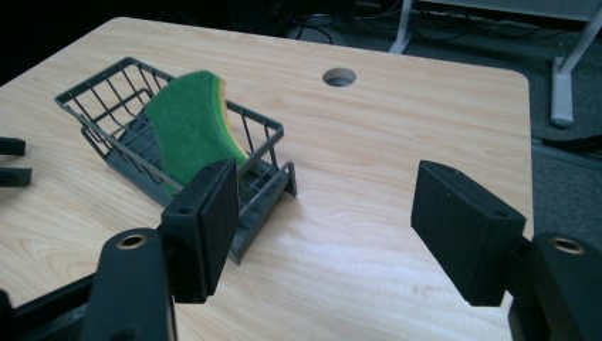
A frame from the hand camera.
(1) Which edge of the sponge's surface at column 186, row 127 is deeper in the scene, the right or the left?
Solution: left
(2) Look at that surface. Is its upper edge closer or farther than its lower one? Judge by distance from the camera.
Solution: farther
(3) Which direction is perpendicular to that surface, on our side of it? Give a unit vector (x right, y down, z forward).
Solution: [-0.37, -0.12, -0.92]
